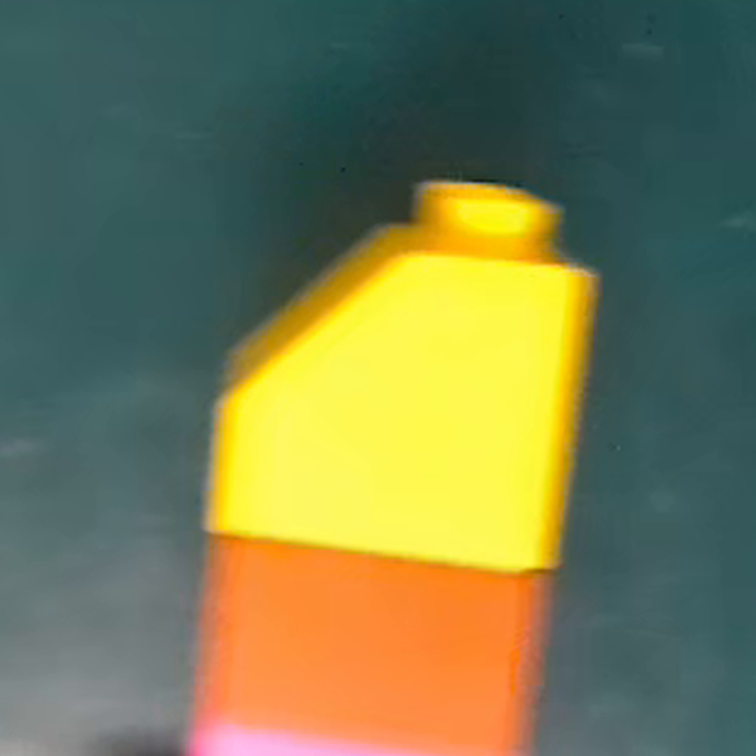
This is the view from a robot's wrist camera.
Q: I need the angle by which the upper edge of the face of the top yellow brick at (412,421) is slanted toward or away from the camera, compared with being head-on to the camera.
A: toward by 11°
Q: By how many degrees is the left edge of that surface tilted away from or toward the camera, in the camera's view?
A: toward by 5°
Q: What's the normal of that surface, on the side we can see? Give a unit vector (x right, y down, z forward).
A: x=0.06, y=0.16, z=-0.98
